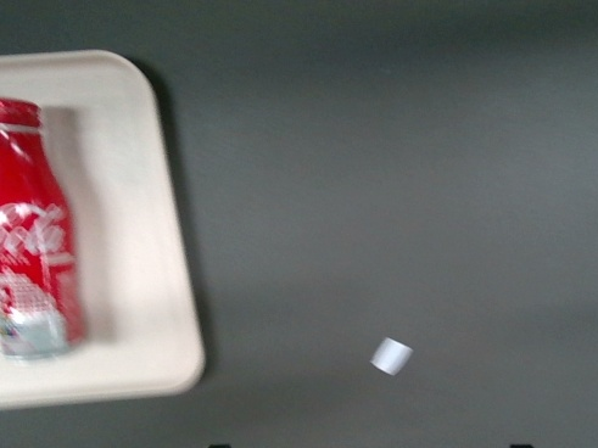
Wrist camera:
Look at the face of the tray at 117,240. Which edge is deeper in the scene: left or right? Left.
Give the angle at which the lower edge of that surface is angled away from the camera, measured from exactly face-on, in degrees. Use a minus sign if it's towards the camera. 7
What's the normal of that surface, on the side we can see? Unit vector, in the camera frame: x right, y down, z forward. [-0.15, 0.06, -0.99]
